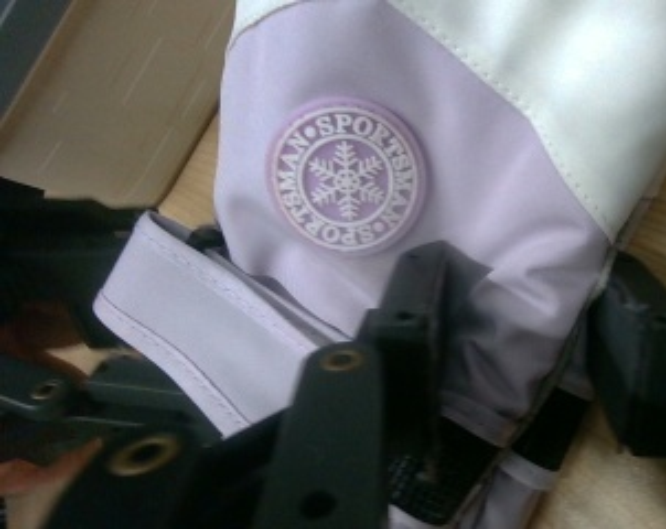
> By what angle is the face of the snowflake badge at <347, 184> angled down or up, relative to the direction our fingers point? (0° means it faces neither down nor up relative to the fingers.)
Up by 4°
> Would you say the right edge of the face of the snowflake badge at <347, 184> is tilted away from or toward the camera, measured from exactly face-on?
Toward
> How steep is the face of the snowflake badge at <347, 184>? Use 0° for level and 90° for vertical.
42°
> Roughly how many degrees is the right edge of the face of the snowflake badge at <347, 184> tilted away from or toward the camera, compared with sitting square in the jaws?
Toward by 7°
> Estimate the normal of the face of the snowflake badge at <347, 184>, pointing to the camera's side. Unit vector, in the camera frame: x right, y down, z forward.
x=-0.37, y=0.24, z=-0.90
